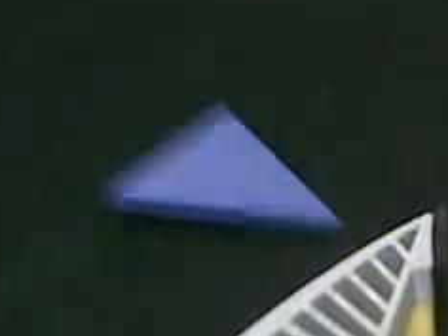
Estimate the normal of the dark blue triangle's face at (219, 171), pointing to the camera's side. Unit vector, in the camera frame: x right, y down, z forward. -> [0.22, -0.66, -0.71]
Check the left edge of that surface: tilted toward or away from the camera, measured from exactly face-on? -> toward the camera
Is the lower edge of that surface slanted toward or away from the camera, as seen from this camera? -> toward the camera
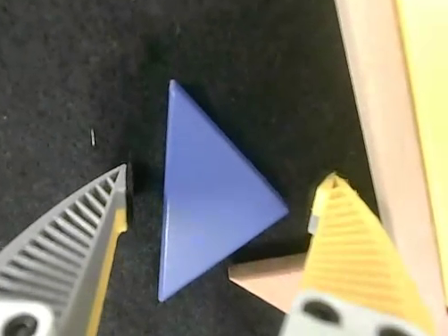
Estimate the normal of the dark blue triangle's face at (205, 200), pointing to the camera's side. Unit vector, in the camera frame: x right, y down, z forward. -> [0.01, 0.33, -0.94]
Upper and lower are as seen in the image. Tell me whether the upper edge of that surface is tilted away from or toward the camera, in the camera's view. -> toward the camera
